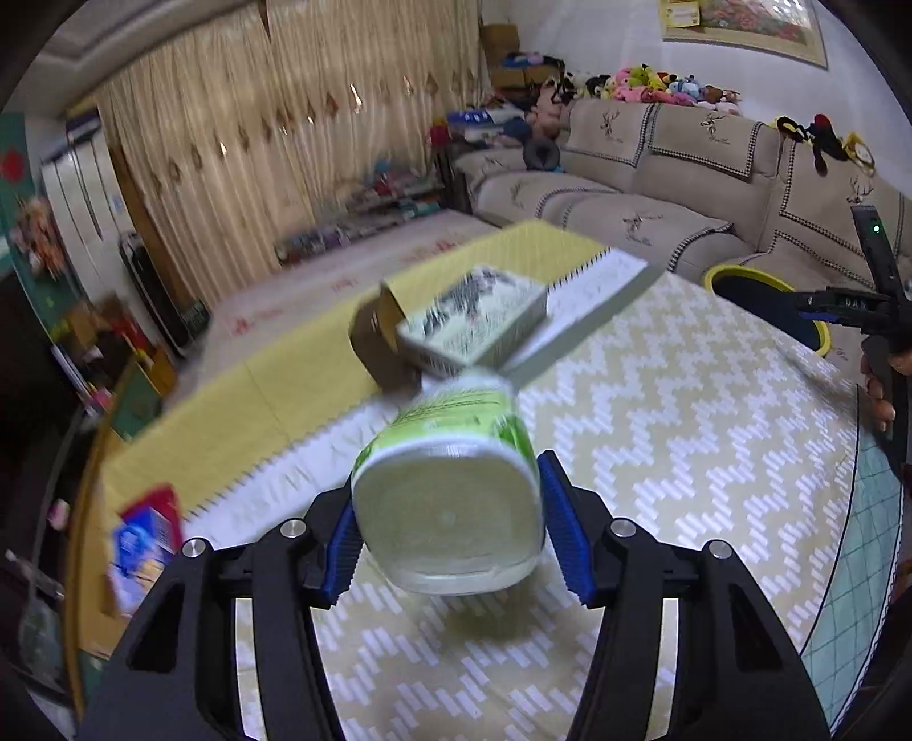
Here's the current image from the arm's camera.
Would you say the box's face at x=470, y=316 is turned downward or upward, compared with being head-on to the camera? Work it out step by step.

Normal (right, down, forward): x=-0.08, y=-0.69, z=-0.72
Result: Upward

